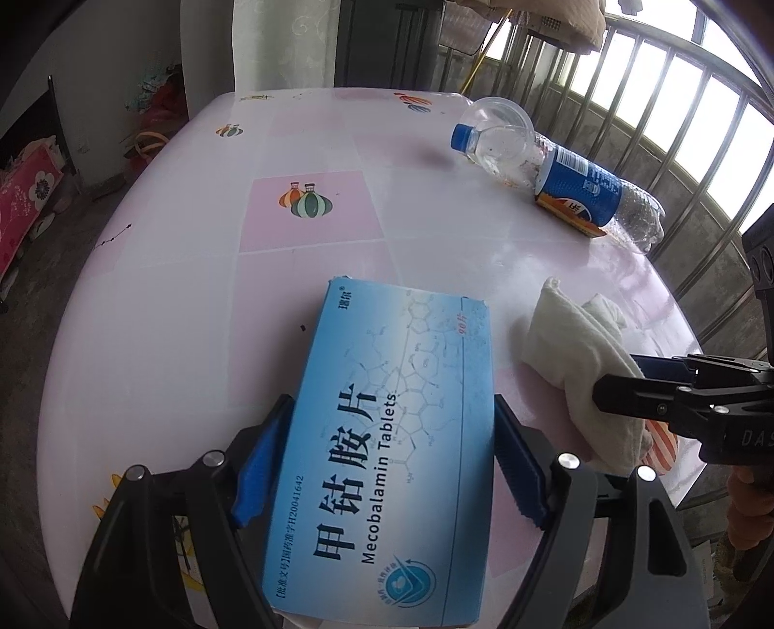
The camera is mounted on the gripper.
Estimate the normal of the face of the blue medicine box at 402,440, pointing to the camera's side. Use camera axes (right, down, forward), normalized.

(0.08, -0.58, -0.81)

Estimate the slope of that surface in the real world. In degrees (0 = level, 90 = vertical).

4 degrees.

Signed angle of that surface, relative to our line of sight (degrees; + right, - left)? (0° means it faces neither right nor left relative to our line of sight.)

7

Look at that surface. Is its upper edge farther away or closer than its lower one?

Farther away.

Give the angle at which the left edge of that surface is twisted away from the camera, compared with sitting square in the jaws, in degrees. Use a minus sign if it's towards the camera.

-4

